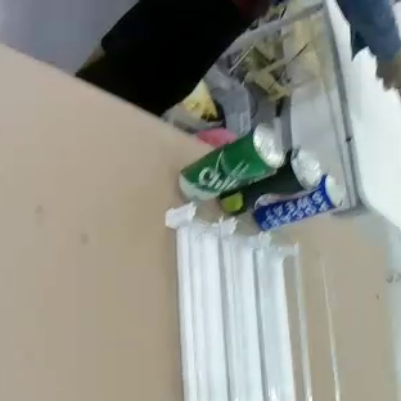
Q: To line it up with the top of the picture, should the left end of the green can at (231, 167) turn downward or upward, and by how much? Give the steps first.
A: Ends: left (182, 191); right (280, 143)
Result: Turn it 26° up
